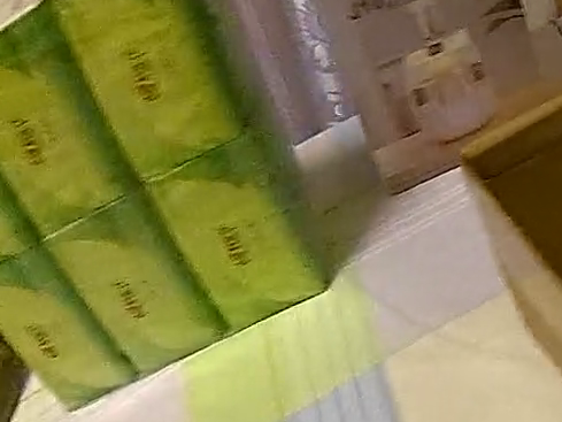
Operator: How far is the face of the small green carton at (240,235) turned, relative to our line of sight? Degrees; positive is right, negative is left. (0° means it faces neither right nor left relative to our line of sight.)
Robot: -3
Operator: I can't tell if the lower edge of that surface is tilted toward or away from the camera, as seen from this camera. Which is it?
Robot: away
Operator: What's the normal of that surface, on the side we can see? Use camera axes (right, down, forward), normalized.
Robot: (-0.01, 0.57, -0.82)
